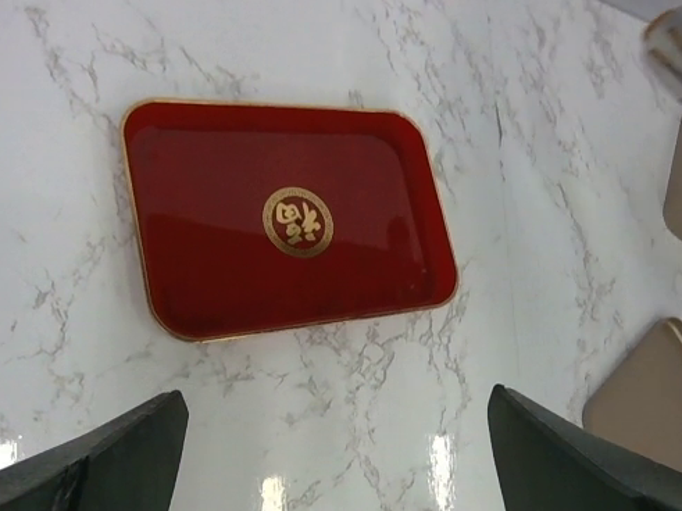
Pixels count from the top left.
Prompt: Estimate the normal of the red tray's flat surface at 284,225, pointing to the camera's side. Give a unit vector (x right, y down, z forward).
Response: (0.42, -0.32, -0.85)

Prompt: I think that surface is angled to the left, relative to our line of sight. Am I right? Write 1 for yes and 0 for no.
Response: 0

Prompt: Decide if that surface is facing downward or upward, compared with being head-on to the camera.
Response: up

